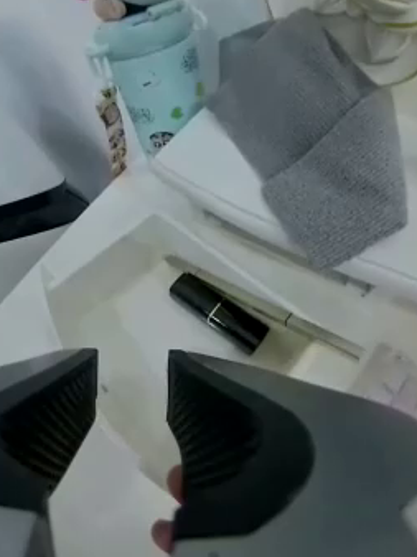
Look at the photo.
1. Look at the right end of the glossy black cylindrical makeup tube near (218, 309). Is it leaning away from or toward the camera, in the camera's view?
Toward
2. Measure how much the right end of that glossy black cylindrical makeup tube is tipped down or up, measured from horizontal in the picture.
Down by 35°
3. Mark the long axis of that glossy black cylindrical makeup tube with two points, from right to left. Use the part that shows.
(263, 341) and (175, 279)
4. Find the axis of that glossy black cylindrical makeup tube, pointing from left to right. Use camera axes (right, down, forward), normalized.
x=0.81, y=0.53, z=-0.24
